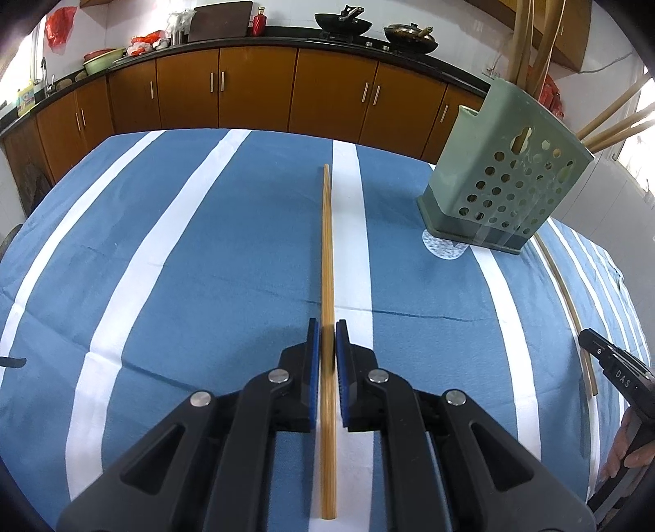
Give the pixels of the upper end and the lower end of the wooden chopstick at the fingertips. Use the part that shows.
(x=326, y=163) and (x=328, y=520)
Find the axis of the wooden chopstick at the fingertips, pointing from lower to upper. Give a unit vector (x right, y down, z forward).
(0.00, -0.79, 0.62)
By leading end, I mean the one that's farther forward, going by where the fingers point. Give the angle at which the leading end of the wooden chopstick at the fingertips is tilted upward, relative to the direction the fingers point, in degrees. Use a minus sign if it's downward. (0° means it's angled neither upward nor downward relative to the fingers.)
37
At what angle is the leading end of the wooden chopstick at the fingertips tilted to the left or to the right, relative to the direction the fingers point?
0°
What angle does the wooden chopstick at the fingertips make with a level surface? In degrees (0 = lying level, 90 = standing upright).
1°
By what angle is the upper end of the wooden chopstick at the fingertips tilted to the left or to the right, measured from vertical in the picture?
0°
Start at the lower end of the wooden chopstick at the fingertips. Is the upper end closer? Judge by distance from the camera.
no
